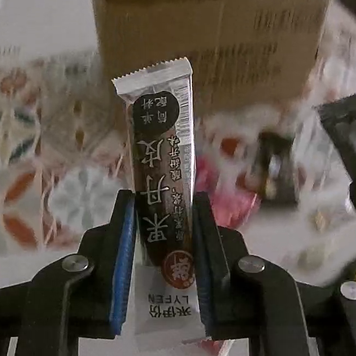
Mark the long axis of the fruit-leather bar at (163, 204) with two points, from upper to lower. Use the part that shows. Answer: (155, 60) and (172, 346)
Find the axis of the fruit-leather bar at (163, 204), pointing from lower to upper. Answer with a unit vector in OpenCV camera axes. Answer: x=-0.06, y=-0.99, z=0.08
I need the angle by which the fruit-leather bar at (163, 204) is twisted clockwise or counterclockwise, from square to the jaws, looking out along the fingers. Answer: 4 degrees CCW
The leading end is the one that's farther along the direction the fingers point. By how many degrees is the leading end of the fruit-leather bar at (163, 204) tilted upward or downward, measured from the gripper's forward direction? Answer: 59 degrees up
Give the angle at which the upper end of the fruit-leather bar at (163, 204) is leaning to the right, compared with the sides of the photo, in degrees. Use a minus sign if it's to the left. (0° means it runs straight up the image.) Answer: -3
